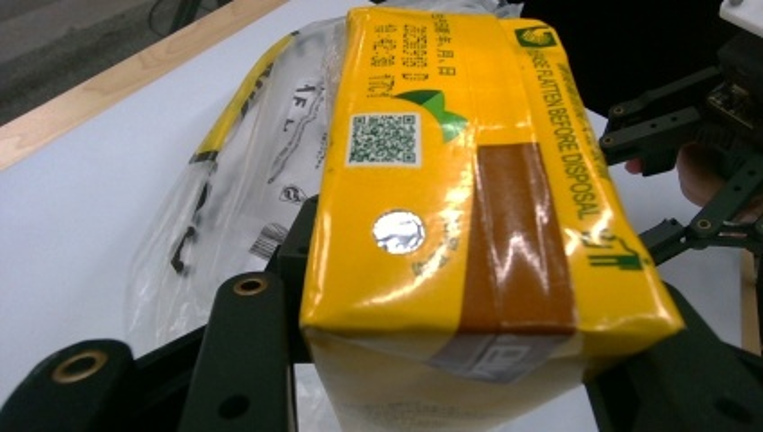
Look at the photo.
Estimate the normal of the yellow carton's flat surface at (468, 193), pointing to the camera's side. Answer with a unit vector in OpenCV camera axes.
(0.02, -0.52, -0.85)
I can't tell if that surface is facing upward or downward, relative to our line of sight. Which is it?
up
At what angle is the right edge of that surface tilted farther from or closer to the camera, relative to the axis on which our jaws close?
farther by 1°
